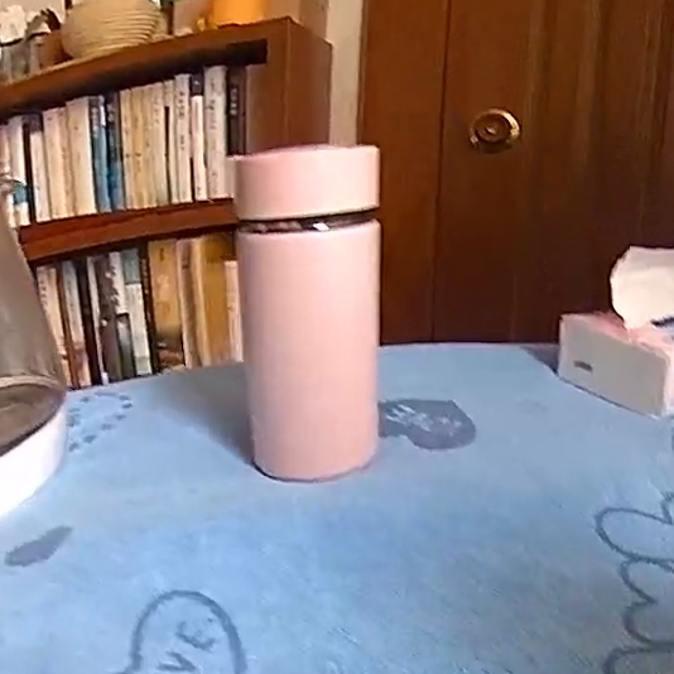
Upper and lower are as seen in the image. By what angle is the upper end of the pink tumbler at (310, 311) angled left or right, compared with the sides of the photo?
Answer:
Left by 1°.
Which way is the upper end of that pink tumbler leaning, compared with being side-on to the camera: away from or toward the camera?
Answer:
Toward.
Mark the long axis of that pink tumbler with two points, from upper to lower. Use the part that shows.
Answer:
(310, 144) and (317, 481)
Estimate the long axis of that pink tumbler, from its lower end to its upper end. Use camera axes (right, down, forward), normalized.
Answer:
(-0.04, -0.96, -0.27)
